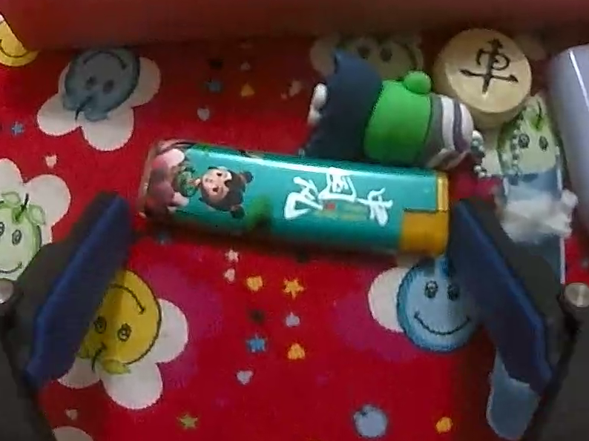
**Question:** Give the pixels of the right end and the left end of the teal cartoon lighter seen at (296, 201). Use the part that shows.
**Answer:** (450, 218) and (143, 174)

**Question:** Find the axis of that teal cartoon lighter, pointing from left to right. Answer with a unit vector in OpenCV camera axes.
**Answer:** (0.99, 0.15, 0.00)

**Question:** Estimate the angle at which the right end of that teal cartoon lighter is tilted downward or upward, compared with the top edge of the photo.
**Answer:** Downward by 8 degrees

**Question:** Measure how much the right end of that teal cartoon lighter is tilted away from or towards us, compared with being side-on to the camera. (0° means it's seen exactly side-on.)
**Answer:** 0 degrees

